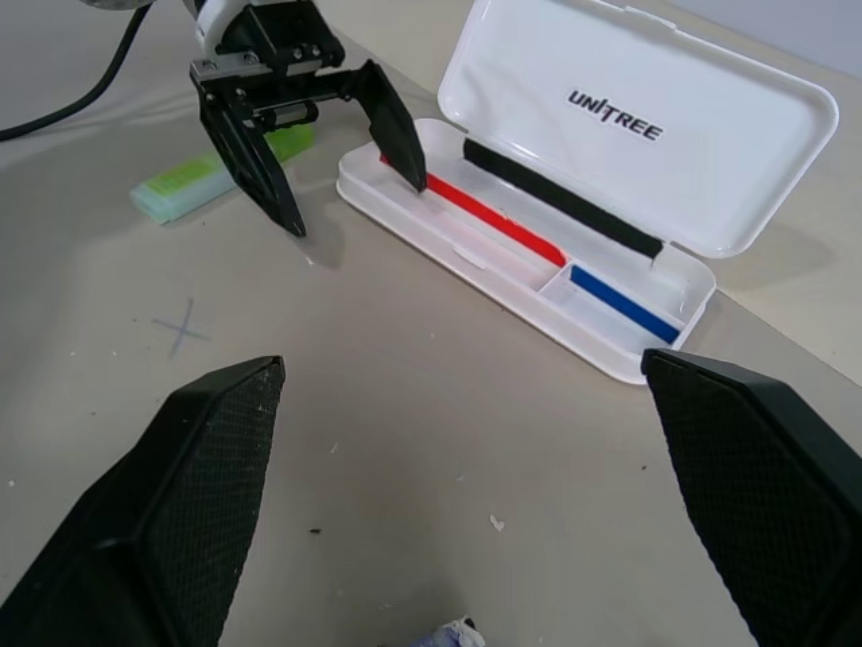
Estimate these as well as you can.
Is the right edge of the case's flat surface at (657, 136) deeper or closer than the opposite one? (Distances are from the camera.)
closer
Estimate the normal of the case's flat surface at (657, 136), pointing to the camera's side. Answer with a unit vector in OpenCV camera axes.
(-0.57, 0.31, -0.76)
